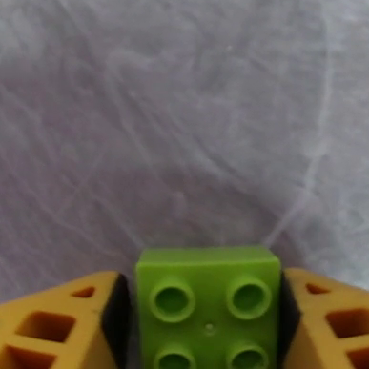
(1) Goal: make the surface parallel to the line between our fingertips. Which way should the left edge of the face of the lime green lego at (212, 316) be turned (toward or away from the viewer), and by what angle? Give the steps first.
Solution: Normal (right, down, forward): x=-0.06, y=0.06, z=-1.00
Line between the fingertips: x=1.00, y=0.01, z=-0.04
Result: turn it toward the viewer by 1 degree
